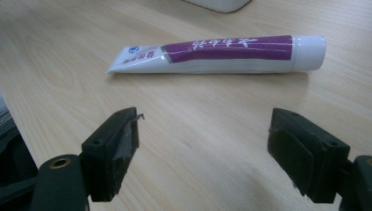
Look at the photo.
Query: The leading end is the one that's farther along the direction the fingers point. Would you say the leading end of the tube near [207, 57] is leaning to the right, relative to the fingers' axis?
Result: Nope
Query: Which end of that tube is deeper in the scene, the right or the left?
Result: Left
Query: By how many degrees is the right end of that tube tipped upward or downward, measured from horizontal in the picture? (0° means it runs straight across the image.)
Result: 2° up
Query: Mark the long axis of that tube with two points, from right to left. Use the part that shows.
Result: [324, 54] and [105, 61]
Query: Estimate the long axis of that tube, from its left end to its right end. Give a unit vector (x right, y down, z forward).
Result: x=0.95, y=0.04, z=-0.31
